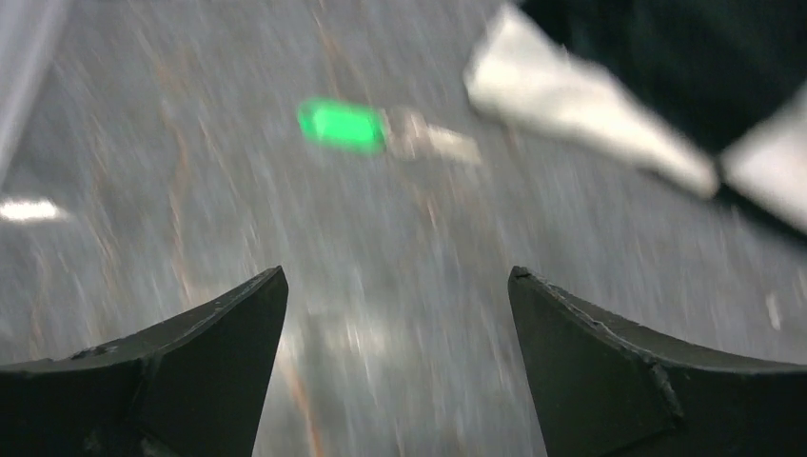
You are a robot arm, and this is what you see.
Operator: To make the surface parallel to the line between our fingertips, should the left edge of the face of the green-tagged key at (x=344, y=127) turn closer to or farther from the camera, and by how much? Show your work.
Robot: Normal (right, down, forward): x=0.03, y=-0.39, z=-0.92
Line between the fingertips: x=1.00, y=0.00, z=0.00
Result: turn it 1° farther from the camera
